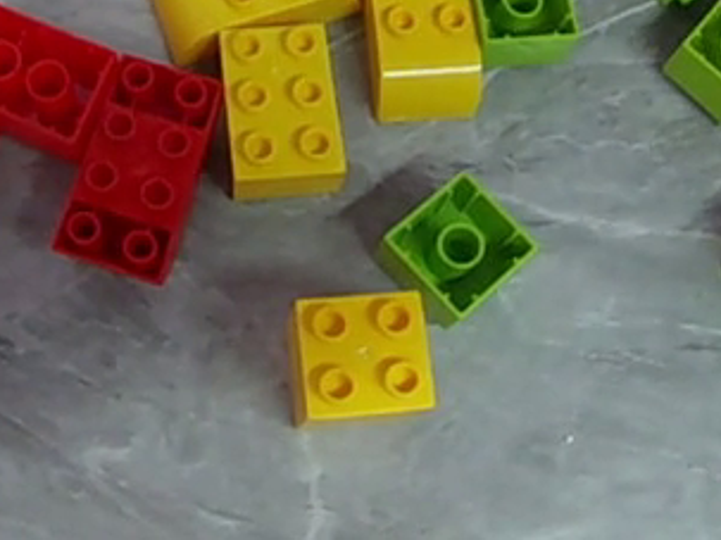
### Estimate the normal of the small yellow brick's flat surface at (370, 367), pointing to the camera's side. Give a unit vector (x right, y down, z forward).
(0.14, -0.21, -0.97)

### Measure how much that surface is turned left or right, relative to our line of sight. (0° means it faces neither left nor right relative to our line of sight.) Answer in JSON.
{"direction": "right", "degrees": 8}

